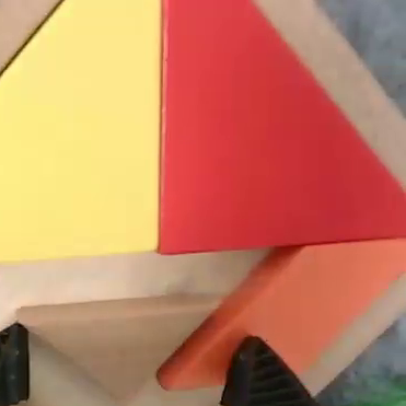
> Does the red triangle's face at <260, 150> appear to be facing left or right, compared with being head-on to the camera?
Right.
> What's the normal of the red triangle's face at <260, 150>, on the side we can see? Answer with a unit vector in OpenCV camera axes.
[0.40, 0.14, -0.91]
